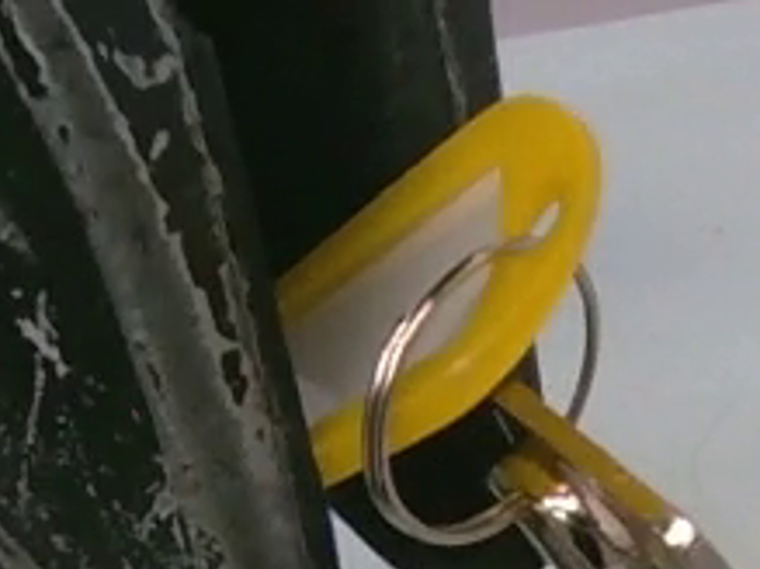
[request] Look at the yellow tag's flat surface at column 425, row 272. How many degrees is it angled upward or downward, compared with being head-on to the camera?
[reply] up by 24 degrees
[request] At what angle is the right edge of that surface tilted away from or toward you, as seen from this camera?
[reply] toward by 26 degrees
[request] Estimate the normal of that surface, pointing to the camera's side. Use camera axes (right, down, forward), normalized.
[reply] [-0.44, -0.36, -0.83]
